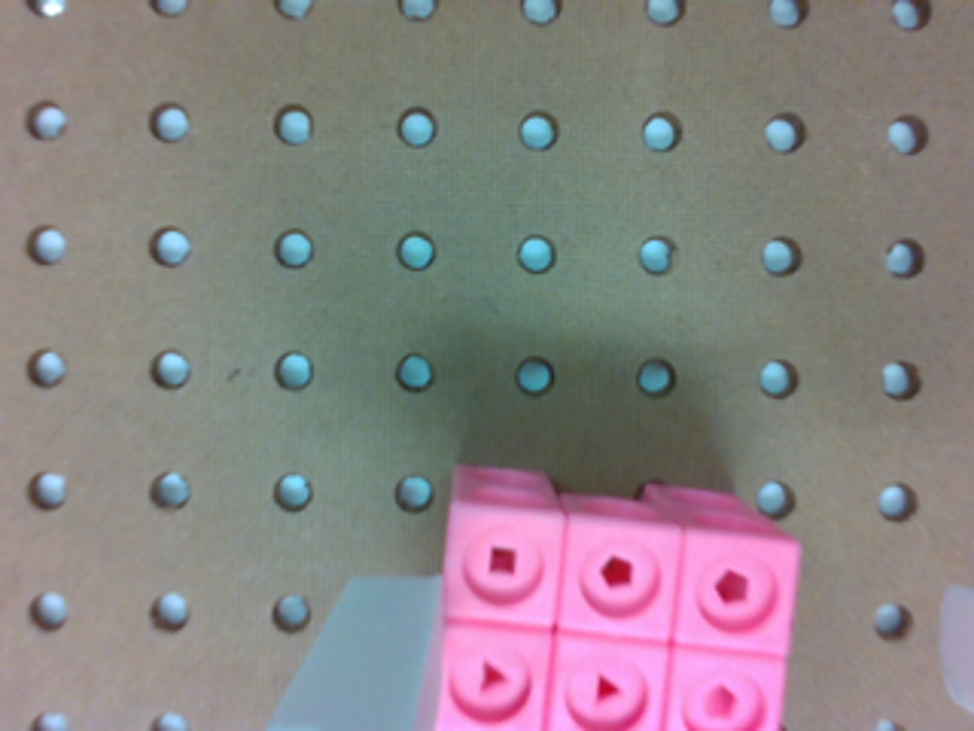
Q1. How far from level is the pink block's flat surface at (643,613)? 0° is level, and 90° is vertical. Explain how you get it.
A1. Normal (right, down, forward): (0.03, 0.00, -1.00)
Up: (0.01, 0.05, -1.00)
Result: 3°.

